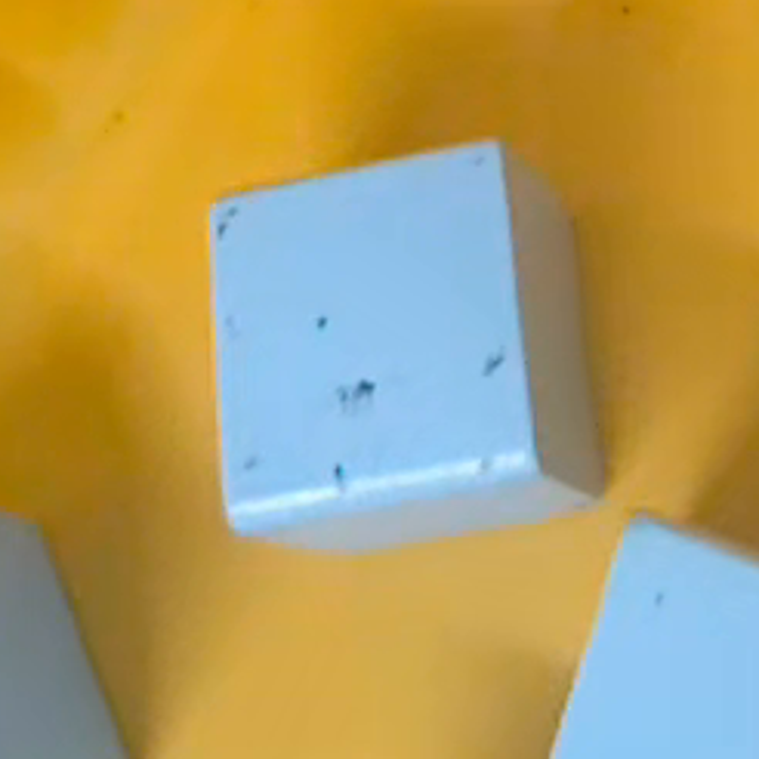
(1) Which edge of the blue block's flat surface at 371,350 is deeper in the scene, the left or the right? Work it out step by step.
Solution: Normal (right, down, forward): [-0.32, -0.14, -0.94]
Result: the left edge
